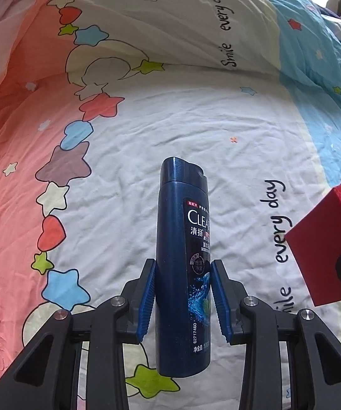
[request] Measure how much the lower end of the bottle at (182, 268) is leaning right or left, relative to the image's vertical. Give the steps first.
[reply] Ends: lower (183, 377); upper (182, 157)
Result: 0°
